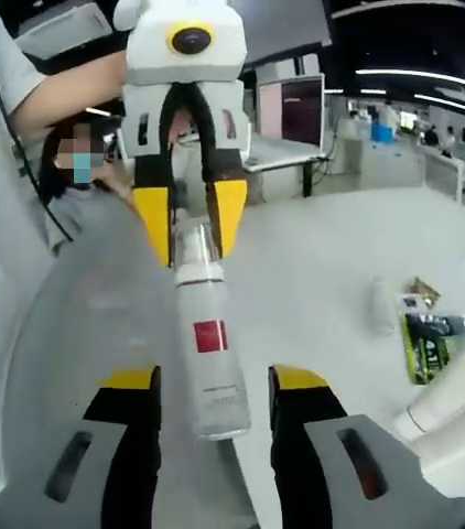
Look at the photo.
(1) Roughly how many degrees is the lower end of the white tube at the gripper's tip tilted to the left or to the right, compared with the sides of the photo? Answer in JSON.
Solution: {"direction": "right", "degrees": 9}
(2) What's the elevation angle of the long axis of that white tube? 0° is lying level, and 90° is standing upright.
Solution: 25 degrees
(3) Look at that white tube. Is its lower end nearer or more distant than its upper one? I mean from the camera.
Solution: nearer
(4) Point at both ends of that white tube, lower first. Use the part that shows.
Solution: 224,438 and 191,224
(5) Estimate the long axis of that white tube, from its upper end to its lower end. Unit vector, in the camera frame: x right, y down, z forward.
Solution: [0.20, 0.86, -0.48]
